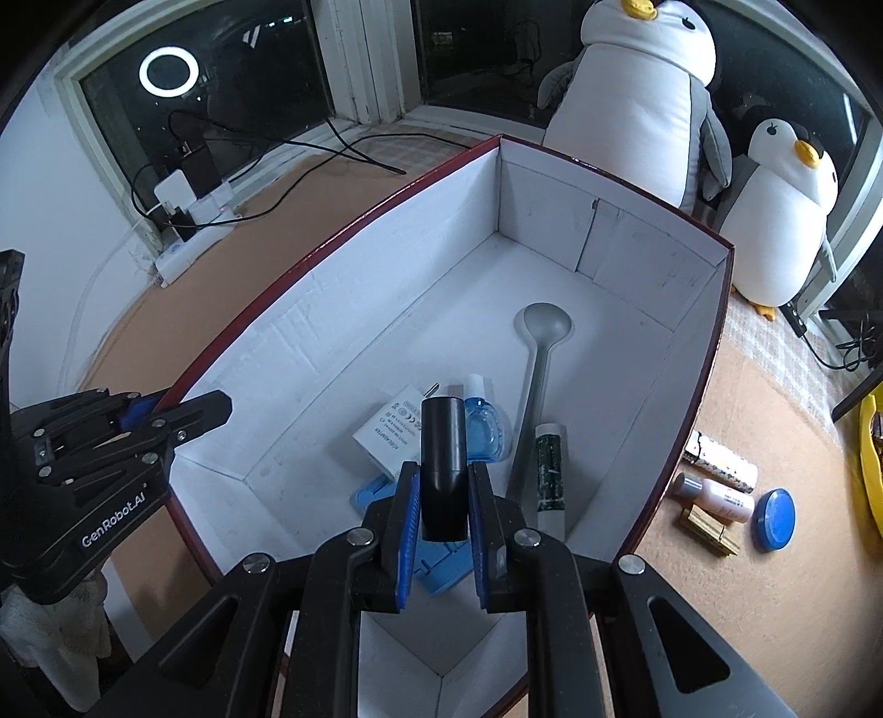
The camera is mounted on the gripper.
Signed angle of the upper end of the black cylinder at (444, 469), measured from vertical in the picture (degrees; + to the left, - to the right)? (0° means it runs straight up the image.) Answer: 0
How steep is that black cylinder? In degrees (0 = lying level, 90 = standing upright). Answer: 10 deg.
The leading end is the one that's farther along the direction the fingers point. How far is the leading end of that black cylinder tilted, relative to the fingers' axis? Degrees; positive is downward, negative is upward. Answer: -59
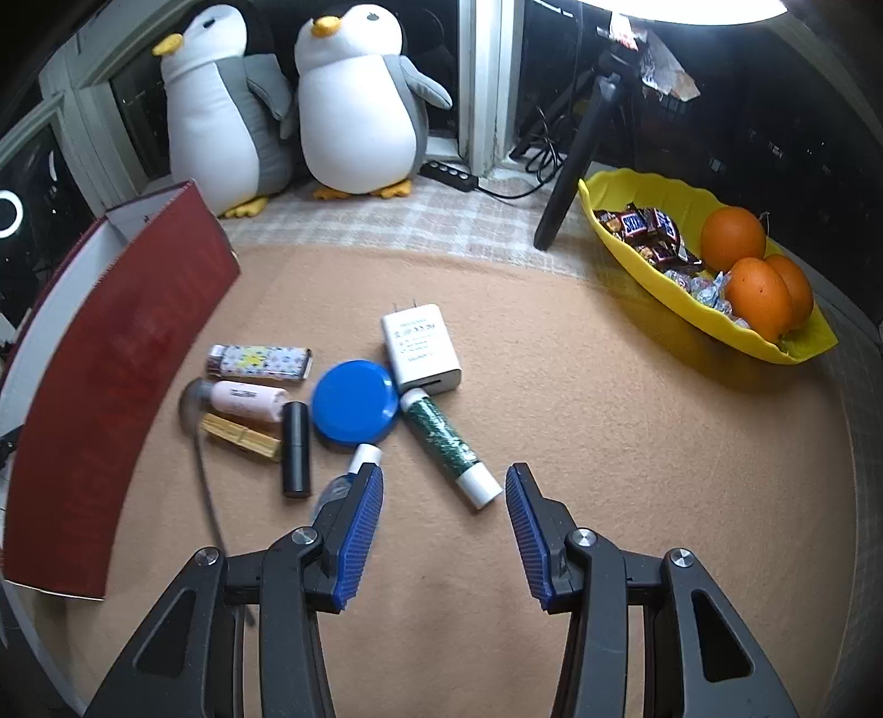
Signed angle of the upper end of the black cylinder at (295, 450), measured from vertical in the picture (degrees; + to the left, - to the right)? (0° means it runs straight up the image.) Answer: 0
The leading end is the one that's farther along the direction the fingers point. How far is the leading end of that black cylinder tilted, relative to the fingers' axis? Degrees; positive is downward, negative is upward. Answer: -47
